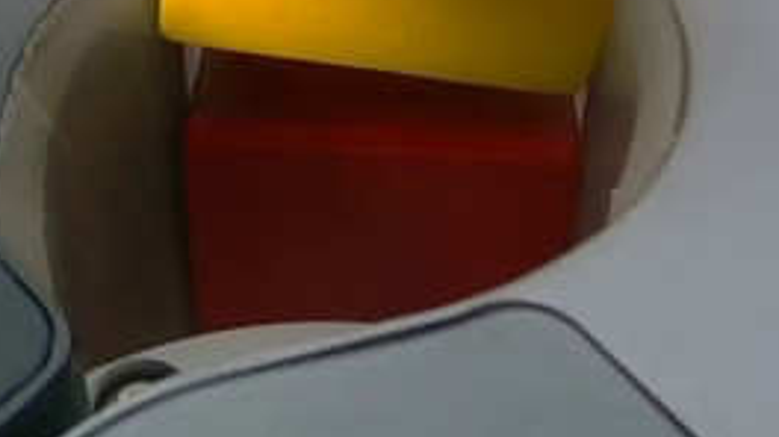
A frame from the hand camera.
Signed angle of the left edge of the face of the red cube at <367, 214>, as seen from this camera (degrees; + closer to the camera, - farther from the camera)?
1
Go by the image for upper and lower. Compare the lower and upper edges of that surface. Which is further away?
the lower edge
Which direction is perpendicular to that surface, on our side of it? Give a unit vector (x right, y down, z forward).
(0.03, 0.70, -0.72)
